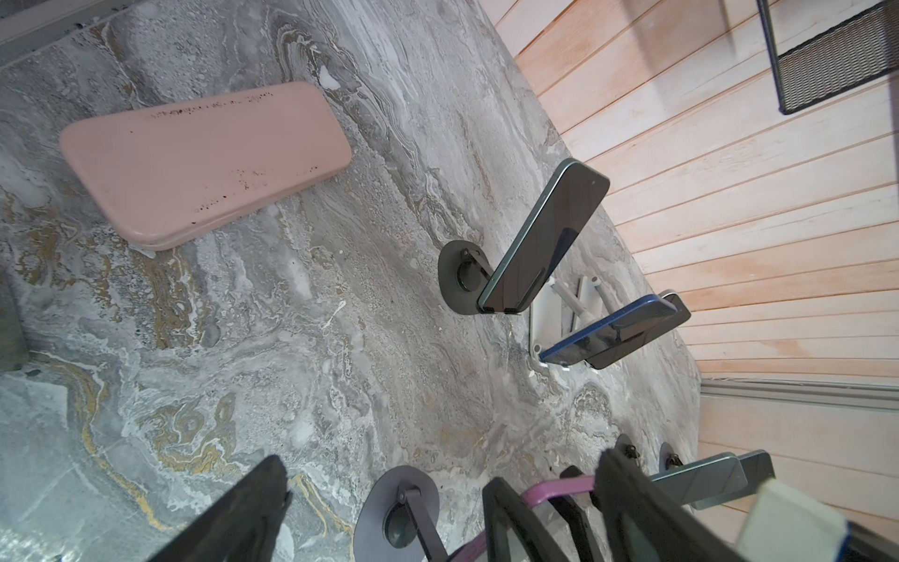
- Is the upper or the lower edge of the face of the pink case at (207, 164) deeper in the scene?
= Upper
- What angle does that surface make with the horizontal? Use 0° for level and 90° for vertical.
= 1 degree
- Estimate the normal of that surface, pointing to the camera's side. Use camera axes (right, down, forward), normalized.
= [0.63, -0.14, -0.76]
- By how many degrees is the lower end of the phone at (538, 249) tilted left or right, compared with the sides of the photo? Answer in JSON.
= {"direction": "left", "degrees": 33}
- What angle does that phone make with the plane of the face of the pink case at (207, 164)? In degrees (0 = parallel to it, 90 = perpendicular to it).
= 47 degrees
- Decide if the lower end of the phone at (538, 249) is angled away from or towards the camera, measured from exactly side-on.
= Away
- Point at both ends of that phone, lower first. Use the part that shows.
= (492, 319) and (590, 168)
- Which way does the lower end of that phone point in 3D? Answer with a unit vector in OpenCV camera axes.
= [-0.44, 0.78, 0.44]
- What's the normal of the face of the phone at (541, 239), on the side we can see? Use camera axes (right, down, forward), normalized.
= [0.45, 0.62, -0.64]
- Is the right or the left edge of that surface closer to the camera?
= Left
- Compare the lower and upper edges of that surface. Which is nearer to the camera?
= Upper
